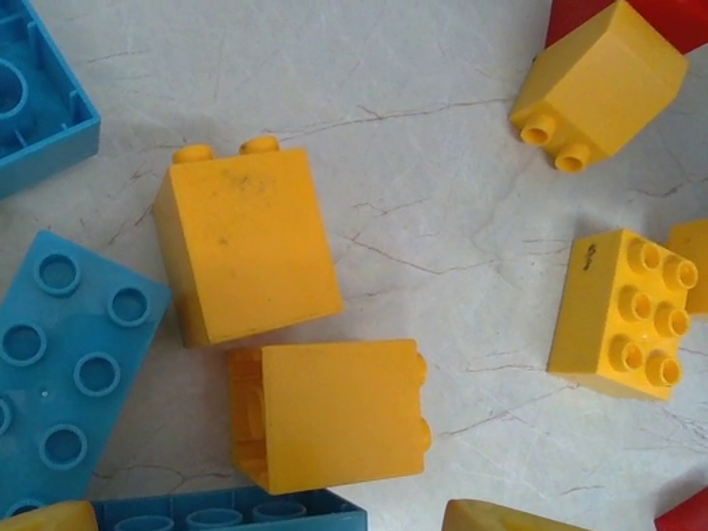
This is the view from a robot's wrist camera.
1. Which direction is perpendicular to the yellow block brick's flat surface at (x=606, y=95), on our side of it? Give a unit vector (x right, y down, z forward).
(0.03, 0.47, -0.88)
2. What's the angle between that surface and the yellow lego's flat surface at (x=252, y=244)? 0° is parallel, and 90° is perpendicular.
45°
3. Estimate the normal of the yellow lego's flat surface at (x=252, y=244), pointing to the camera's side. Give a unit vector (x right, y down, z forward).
(0.45, -0.17, -0.87)
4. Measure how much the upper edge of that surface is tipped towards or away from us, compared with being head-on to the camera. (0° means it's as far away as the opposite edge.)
12° away from us
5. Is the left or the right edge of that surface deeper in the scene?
the right edge
